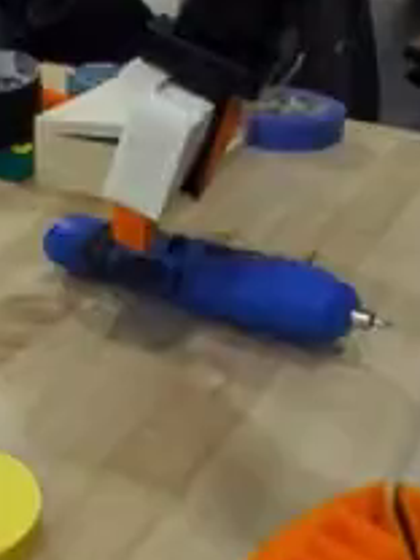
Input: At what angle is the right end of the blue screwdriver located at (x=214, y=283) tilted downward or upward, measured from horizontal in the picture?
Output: 14 deg downward
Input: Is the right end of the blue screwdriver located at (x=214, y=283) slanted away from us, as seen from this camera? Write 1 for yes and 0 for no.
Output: 0
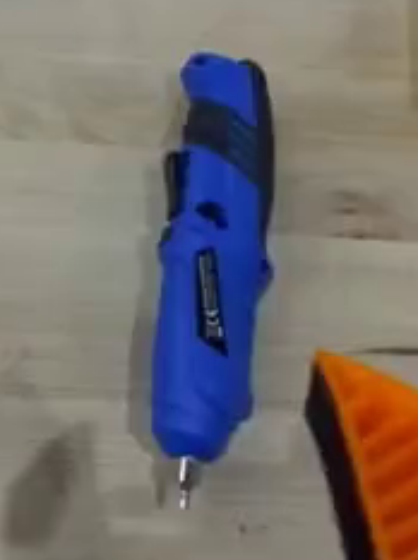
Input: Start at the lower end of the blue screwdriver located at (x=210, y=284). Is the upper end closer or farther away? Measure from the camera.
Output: Farther away
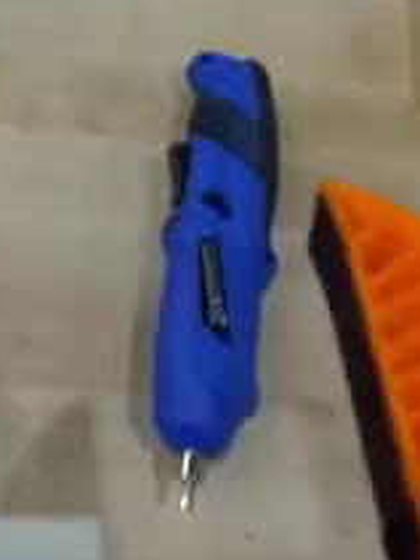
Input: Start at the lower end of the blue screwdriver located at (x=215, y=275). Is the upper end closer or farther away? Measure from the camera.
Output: Farther away
